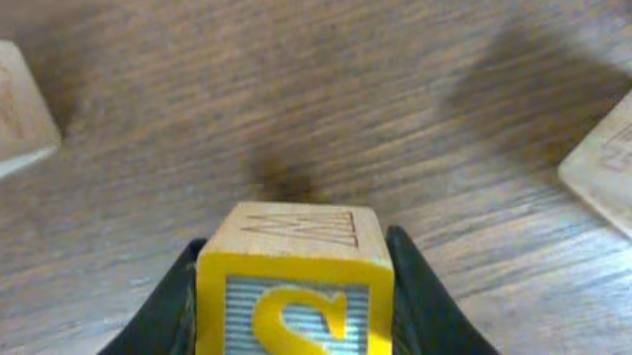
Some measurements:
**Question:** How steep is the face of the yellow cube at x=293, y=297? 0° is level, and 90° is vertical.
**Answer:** 1°

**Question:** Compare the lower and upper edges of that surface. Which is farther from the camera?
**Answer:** lower

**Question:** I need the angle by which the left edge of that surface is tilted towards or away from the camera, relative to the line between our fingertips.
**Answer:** away by 4°

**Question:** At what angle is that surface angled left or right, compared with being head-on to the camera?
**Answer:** left by 4°

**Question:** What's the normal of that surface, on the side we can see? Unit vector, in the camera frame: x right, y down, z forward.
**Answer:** (-0.01, 0.21, -0.98)

